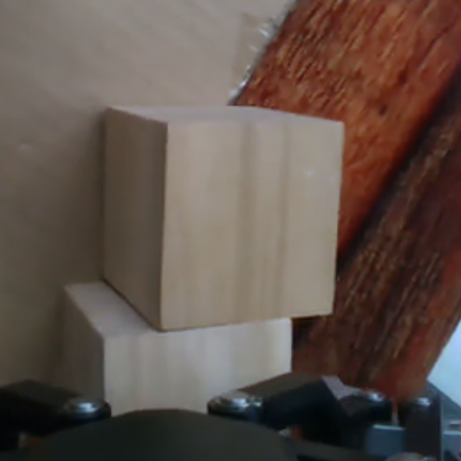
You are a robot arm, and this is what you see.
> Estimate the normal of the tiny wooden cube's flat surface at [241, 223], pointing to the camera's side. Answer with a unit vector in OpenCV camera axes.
x=0.42, y=0.19, z=-0.89
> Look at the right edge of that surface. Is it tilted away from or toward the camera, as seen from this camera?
away
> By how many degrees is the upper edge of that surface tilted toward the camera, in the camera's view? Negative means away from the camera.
12
